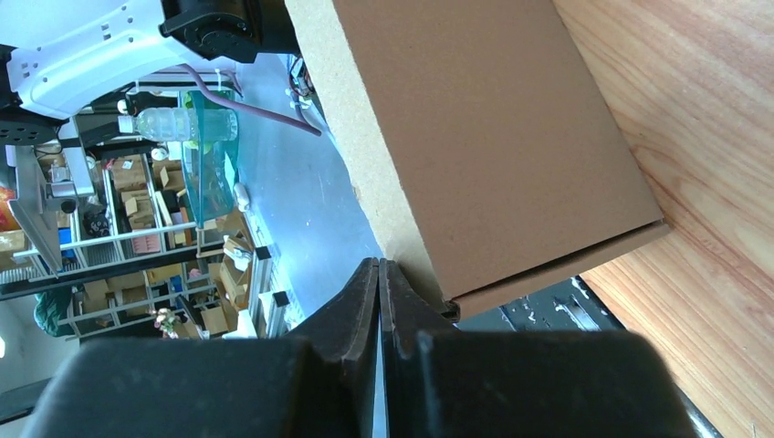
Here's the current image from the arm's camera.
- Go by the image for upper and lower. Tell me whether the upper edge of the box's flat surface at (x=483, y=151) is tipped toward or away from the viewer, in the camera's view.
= Away
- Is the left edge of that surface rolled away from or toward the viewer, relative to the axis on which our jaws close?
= Toward
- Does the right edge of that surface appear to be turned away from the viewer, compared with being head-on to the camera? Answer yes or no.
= Yes
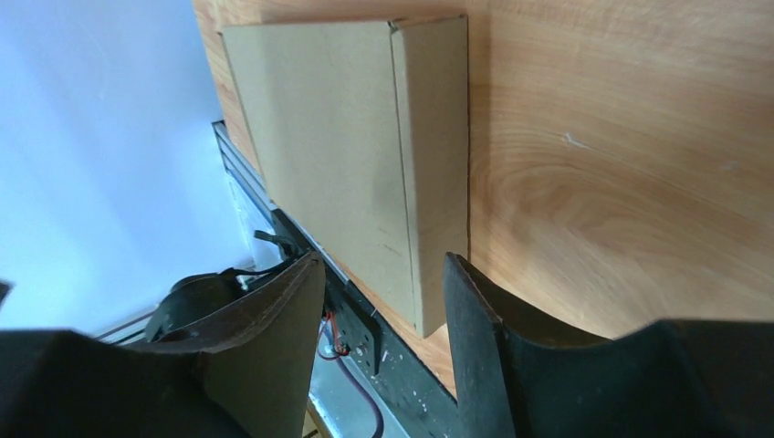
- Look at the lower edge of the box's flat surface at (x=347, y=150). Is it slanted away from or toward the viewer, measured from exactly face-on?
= Away
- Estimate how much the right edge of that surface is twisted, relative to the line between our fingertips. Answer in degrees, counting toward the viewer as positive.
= 52
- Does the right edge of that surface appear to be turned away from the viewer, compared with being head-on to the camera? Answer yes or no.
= No
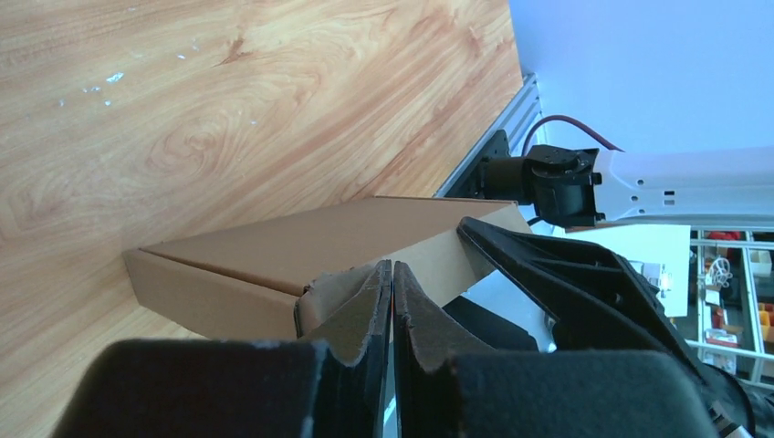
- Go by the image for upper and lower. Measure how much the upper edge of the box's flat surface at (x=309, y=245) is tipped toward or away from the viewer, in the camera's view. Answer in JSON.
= {"direction": "away", "degrees": 76}
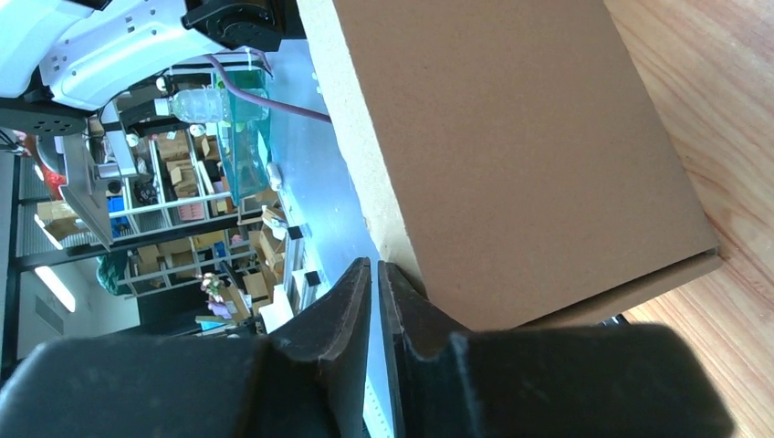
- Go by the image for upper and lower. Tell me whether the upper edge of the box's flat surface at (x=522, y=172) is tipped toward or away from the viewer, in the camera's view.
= Away
